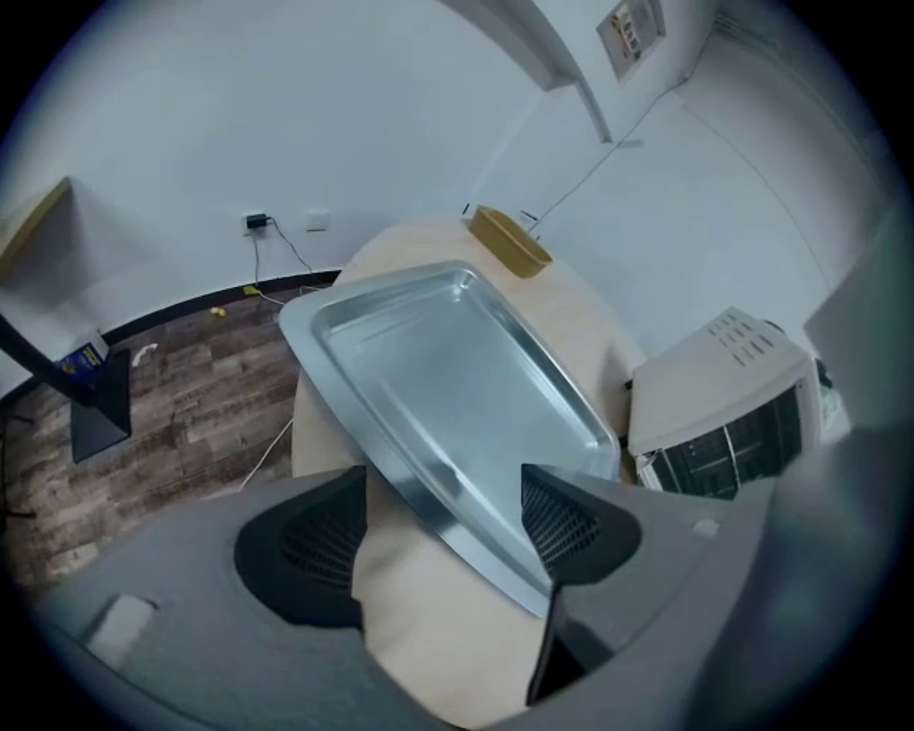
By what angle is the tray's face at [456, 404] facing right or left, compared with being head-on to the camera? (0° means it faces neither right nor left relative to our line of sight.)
30 deg right.

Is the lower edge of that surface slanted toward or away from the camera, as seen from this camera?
Toward.

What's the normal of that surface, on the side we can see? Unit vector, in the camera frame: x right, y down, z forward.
[0.48, -0.45, -0.75]

